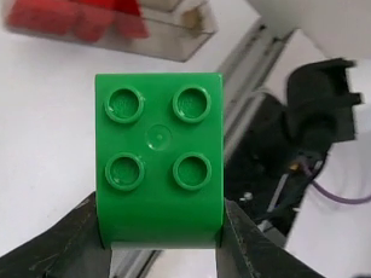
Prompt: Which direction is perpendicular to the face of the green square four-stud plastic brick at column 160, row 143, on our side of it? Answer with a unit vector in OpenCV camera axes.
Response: x=-0.06, y=0.07, z=-1.00

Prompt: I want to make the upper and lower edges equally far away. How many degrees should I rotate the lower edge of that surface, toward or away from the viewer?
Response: turn it 4 degrees toward the viewer

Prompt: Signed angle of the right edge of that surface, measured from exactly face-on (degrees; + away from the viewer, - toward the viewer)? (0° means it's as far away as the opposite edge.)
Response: -7

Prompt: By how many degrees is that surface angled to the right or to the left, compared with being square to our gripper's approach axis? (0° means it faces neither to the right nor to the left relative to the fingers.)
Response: 5 degrees to the left

